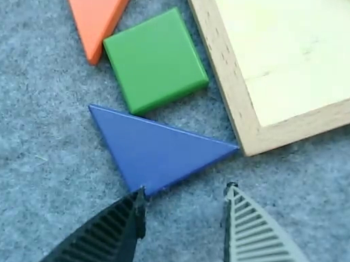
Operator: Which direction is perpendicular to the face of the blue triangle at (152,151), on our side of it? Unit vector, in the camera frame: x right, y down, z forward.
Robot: (-0.05, -0.15, -0.99)
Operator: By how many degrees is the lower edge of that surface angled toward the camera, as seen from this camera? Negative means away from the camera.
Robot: 5
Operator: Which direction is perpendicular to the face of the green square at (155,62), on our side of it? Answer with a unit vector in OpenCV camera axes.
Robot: (-0.05, -0.16, -0.99)
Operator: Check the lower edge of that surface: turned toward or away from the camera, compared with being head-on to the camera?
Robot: Toward
